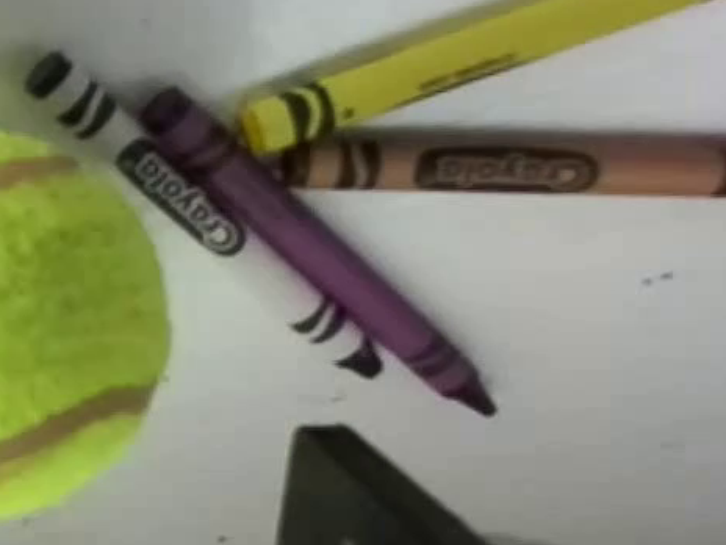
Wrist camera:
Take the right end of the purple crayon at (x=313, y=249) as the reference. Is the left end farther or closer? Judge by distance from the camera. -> closer
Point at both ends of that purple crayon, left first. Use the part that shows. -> (x=150, y=101) and (x=493, y=412)
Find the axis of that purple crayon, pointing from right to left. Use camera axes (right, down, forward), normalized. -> (-0.57, -0.59, -0.58)
